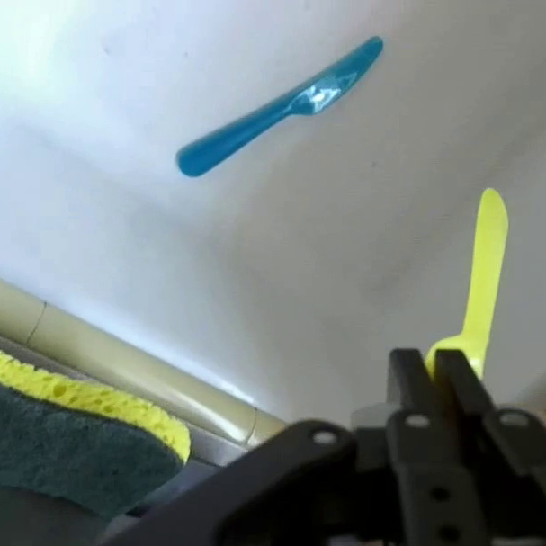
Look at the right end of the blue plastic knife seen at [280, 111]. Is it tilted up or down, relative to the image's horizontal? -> Up.
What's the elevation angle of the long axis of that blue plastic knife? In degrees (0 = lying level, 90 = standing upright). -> 0 deg.
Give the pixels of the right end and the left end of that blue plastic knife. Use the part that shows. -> [388, 51] and [178, 167]
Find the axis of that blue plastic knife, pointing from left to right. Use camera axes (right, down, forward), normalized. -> [0.88, -0.46, -0.10]
